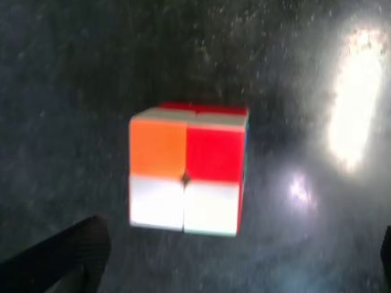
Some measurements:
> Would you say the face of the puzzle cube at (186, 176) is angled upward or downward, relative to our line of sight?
Down
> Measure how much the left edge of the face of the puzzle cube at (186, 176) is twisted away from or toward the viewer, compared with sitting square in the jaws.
Away by 1°
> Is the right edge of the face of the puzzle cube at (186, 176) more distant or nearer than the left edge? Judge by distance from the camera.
Nearer
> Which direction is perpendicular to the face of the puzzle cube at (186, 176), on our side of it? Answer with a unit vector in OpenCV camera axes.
(-0.21, 0.28, -0.94)
